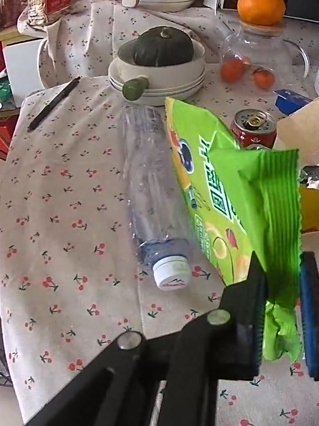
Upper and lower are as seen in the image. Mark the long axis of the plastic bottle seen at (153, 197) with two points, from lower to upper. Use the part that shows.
(172, 290) and (144, 104)
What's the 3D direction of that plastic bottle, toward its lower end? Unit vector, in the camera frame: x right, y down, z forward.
(0.14, 0.82, -0.56)
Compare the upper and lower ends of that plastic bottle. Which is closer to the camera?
lower
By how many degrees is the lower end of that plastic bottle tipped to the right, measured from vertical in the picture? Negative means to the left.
9
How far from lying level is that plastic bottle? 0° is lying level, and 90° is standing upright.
6°
